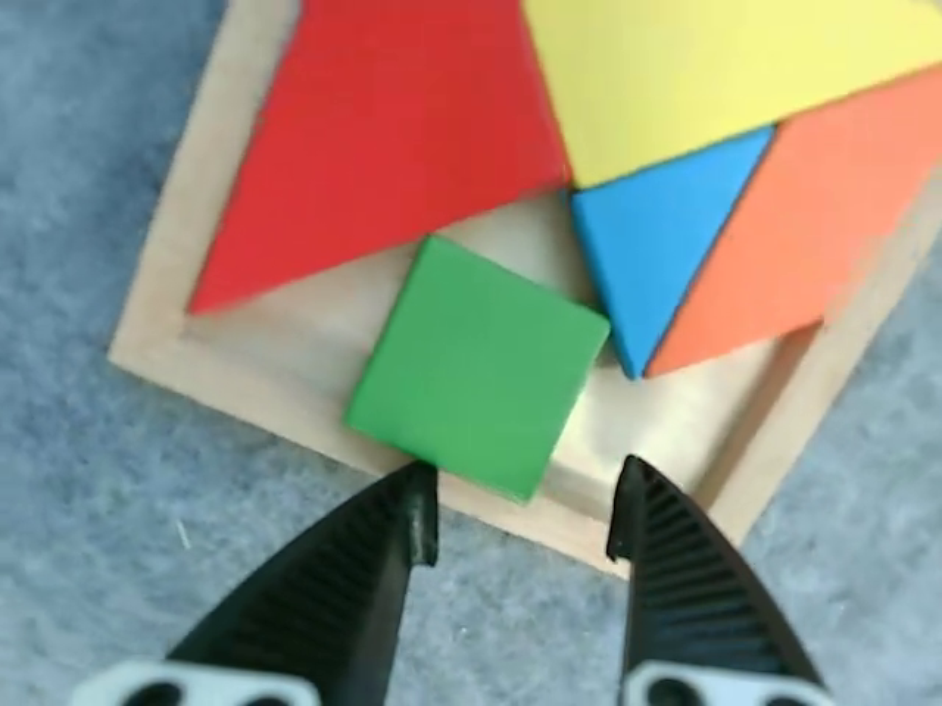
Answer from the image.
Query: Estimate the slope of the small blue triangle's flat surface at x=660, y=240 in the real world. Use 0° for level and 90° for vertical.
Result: 1 degree
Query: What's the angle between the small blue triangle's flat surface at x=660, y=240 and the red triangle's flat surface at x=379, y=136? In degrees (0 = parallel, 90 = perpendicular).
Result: 2 degrees
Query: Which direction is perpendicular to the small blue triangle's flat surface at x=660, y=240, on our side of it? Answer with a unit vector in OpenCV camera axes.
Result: x=0.01, y=0.25, z=-0.97
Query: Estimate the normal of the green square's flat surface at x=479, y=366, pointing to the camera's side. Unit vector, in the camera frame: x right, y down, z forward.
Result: x=-0.04, y=0.20, z=-0.98
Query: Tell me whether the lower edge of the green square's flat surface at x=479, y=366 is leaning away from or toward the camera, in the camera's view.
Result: away
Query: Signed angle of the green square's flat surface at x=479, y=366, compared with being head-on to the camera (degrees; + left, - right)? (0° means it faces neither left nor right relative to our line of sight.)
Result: 2
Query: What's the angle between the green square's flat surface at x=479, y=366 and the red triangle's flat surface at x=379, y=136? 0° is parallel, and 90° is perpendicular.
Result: 3 degrees
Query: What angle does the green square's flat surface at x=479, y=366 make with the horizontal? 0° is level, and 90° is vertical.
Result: 3 degrees
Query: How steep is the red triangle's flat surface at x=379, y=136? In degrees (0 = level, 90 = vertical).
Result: 1 degree
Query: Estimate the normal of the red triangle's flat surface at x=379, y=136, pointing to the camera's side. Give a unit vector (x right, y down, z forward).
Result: x=-0.02, y=0.25, z=-0.97
